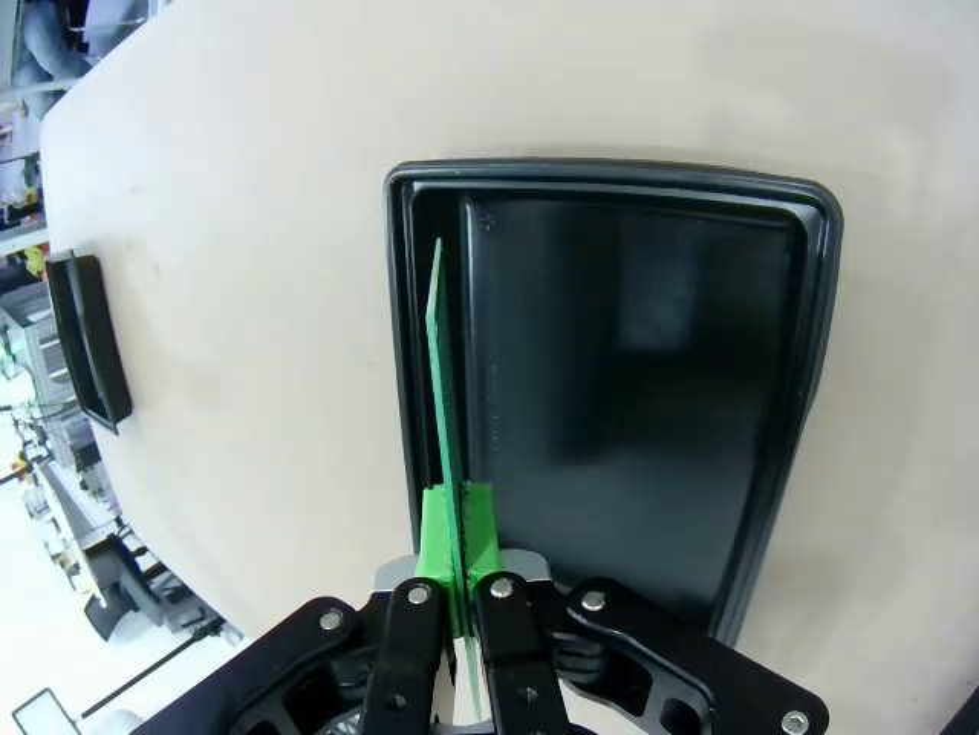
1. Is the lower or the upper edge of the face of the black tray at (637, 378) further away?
lower
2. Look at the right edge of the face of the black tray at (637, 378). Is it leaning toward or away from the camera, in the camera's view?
toward
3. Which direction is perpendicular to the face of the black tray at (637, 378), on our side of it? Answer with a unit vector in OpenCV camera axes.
x=-0.55, y=0.31, z=-0.78
